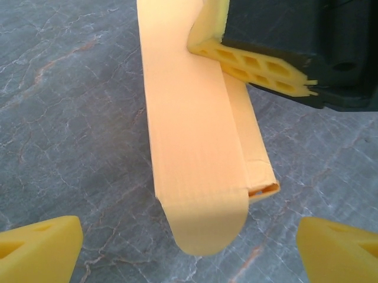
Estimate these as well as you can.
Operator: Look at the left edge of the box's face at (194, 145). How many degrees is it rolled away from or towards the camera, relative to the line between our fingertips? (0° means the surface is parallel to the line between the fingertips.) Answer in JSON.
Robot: {"direction": "away", "degrees": 3}
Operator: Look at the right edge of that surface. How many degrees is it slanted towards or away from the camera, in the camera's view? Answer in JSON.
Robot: {"direction": "towards", "degrees": 3}
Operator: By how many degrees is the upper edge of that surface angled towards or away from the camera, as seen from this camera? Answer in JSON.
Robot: {"direction": "away", "degrees": 17}
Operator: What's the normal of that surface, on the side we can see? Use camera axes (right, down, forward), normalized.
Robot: (-0.08, -0.32, -0.95)
